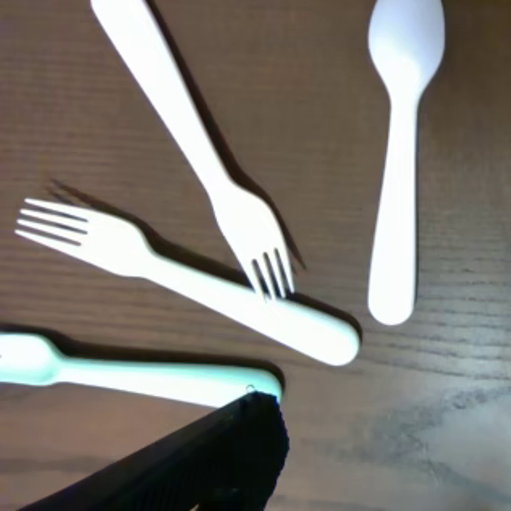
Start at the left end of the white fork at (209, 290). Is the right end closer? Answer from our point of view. Yes
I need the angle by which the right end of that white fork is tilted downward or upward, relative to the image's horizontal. Down by 24 degrees
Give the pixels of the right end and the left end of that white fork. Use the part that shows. (355, 354) and (20, 206)
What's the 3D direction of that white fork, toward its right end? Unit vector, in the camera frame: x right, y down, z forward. [0.84, 0.42, -0.35]
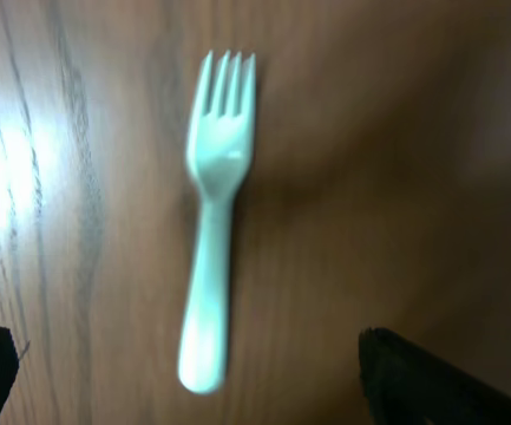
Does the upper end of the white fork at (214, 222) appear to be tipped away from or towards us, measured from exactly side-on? Towards
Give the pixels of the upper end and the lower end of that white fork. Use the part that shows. (227, 52) and (201, 393)
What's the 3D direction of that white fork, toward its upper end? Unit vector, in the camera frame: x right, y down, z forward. [0.10, -0.96, -0.27]
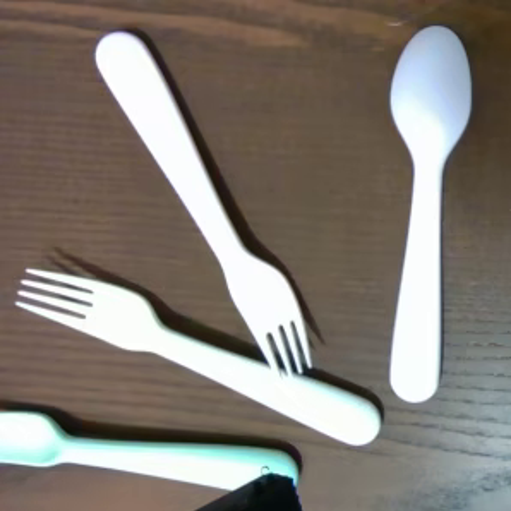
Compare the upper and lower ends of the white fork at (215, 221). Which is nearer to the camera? Lower
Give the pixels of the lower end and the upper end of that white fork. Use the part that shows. (304, 370) and (103, 36)
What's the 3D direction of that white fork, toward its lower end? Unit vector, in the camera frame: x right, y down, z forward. [0.45, 0.87, -0.18]
